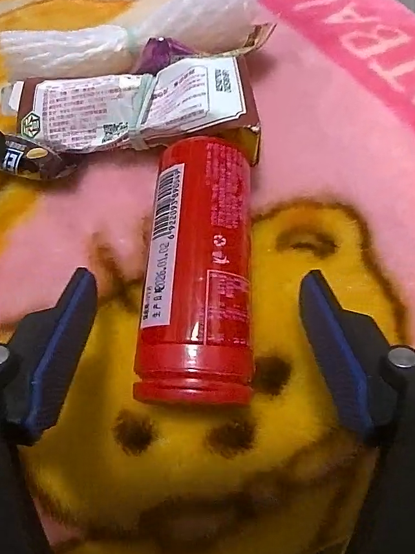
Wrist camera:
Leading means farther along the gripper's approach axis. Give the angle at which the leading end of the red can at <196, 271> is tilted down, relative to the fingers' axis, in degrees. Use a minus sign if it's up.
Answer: -40
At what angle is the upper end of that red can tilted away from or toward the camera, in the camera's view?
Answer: 25° away
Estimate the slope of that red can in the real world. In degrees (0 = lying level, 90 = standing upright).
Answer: 3°
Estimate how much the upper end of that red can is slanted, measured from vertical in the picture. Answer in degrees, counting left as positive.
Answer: -3
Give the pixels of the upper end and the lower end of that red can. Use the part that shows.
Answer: <203, 136> and <188, 404>
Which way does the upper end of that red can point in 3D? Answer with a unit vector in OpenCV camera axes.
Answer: (0.04, -0.93, 0.36)
